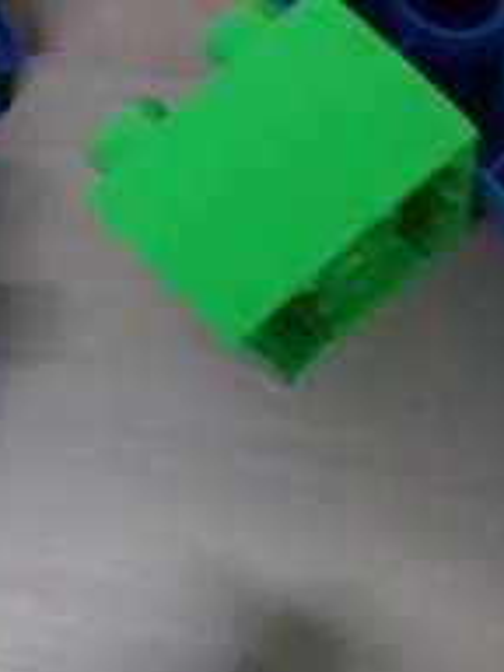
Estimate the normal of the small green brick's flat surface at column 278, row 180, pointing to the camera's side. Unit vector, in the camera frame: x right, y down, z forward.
[-0.12, -0.10, -0.99]
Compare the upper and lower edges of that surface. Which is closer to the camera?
the lower edge
